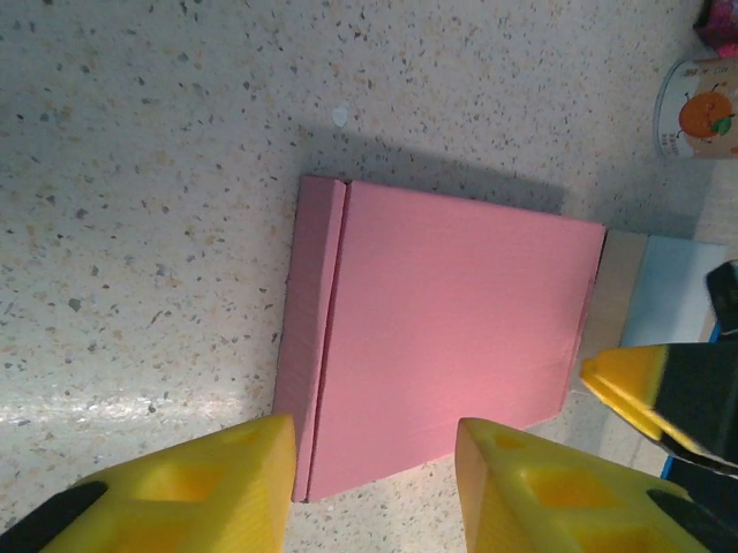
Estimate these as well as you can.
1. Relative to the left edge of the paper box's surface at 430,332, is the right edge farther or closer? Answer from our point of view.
farther
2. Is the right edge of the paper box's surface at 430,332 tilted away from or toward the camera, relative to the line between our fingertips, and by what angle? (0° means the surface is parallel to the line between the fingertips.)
away from the camera by 37 degrees
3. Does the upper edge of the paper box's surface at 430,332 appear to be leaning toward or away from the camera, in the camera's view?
toward the camera
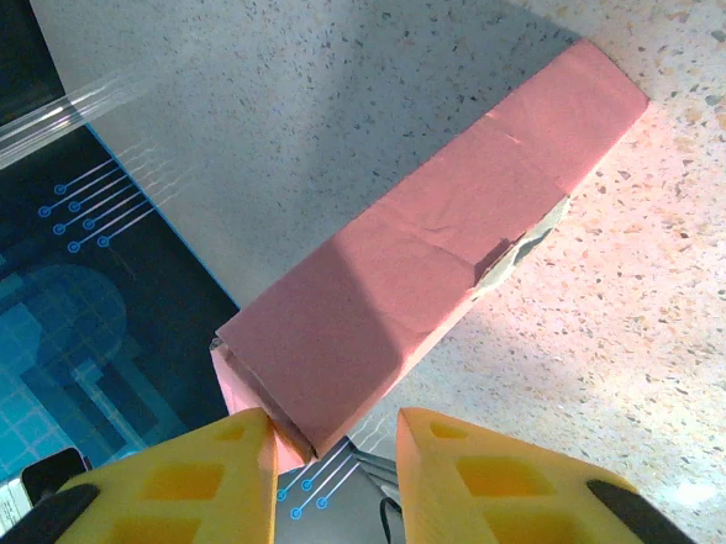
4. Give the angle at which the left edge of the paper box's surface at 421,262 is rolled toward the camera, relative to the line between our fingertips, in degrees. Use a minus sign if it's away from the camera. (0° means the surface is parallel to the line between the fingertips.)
7
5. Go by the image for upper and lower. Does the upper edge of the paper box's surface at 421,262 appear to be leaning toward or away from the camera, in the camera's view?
away from the camera
